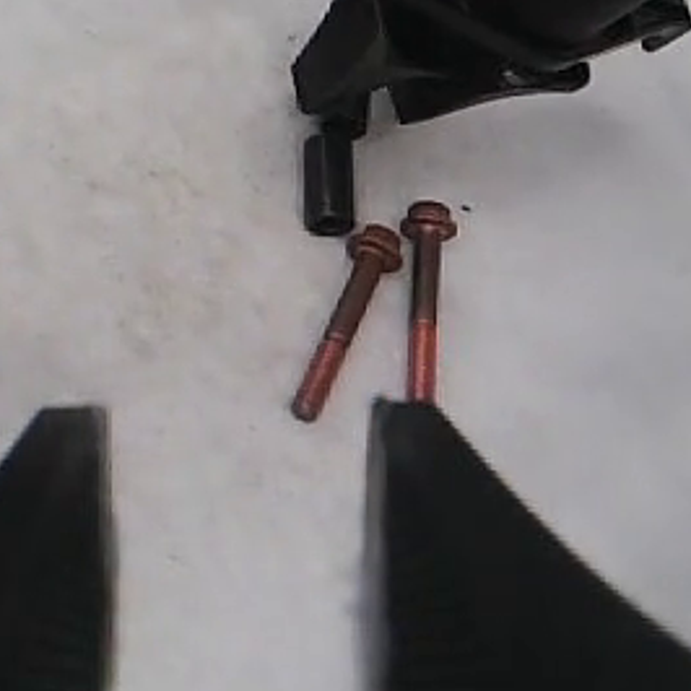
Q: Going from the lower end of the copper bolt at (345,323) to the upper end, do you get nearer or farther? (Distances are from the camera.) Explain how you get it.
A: Ends: upper (388,228); lower (301,420)
Axis, lower to upper (right, down, forward): x=0.36, y=-0.80, z=0.48
Result: Farther
